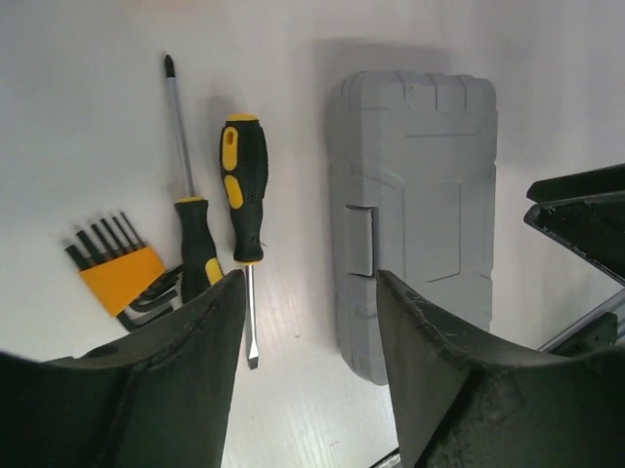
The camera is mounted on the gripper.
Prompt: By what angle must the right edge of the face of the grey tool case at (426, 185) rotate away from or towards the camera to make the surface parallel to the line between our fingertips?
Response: Turn it towards the camera by 28 degrees.

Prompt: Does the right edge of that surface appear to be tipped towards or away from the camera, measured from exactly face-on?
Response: Away.

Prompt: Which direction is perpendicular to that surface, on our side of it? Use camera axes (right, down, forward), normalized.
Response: x=0.47, y=0.14, z=-0.87

